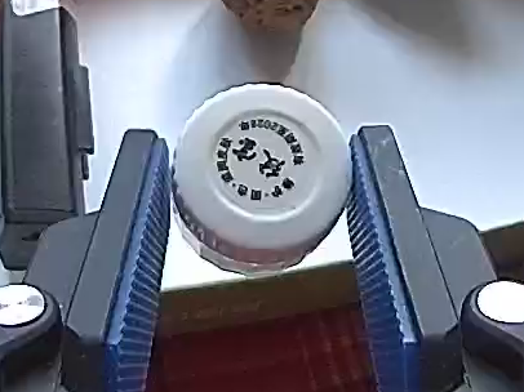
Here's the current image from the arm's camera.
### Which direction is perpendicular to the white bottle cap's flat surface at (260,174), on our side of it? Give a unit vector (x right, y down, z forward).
x=0.12, y=-0.29, z=-0.95

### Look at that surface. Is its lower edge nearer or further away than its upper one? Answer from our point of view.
Nearer.

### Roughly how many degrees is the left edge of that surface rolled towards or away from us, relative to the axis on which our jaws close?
Towards by 5°.

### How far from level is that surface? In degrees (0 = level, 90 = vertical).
9°.

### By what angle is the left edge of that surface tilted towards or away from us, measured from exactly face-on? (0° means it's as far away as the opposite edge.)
Towards by 7°.

